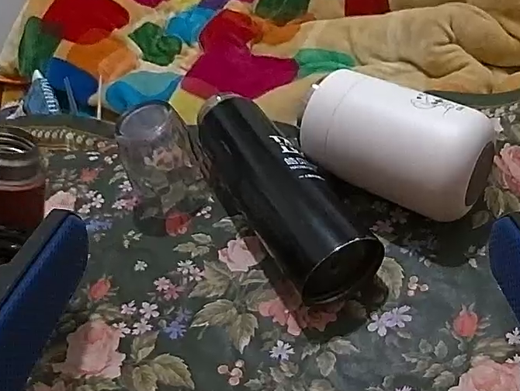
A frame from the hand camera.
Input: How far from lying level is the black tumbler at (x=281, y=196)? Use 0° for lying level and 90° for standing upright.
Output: 2°
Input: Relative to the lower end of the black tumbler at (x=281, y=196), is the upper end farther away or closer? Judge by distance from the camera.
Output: farther away
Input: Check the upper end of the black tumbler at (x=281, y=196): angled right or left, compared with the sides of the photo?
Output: left
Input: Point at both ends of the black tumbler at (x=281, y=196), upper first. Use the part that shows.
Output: (x=214, y=95) and (x=350, y=295)
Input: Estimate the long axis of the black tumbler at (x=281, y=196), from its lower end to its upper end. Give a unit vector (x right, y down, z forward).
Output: x=-0.40, y=-0.64, z=0.66
